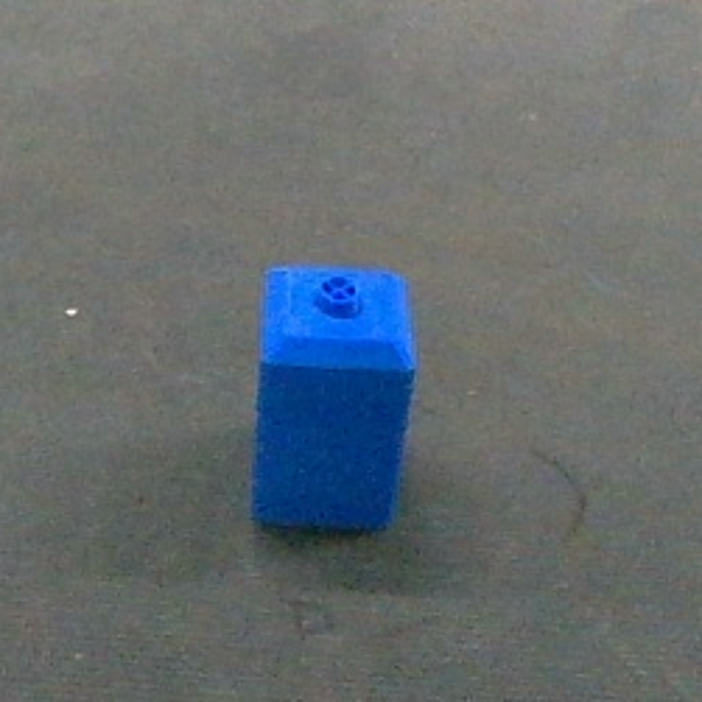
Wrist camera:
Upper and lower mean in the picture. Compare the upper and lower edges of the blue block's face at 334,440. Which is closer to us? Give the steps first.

Normal (right, down, forward): x=0.02, y=0.63, z=-0.78
Result: The upper edge.

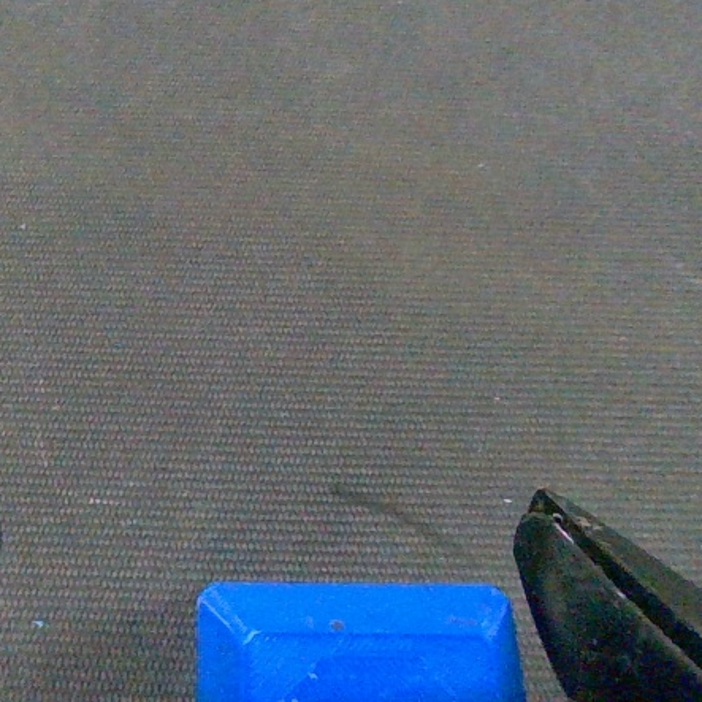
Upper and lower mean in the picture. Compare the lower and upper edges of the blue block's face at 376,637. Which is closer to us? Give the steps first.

Normal (right, down, forward): x=0.14, y=-0.93, z=-0.34
Result: The lower edge.

